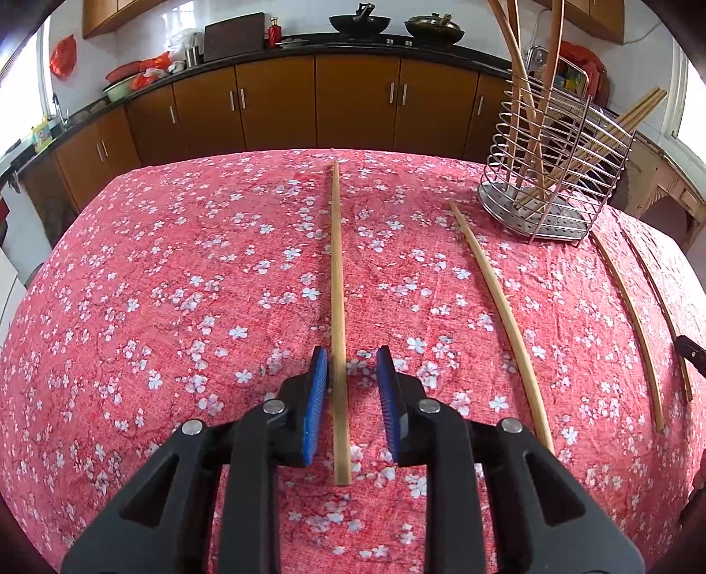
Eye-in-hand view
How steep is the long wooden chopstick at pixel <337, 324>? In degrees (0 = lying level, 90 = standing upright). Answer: 0 degrees
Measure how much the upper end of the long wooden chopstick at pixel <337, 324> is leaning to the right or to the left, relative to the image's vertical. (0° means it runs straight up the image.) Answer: To the left by 1 degree
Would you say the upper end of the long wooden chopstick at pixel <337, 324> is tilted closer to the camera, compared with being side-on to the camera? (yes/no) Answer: No
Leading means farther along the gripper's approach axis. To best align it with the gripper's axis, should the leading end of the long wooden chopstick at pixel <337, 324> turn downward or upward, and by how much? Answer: Turn it downward by 36 degrees
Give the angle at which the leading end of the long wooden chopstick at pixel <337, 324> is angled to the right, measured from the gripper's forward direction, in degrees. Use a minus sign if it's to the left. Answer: -3
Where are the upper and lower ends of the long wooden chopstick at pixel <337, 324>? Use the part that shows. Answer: <335, 161> and <343, 485>
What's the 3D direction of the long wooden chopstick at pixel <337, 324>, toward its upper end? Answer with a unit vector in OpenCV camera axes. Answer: [-0.05, -0.78, 0.63]
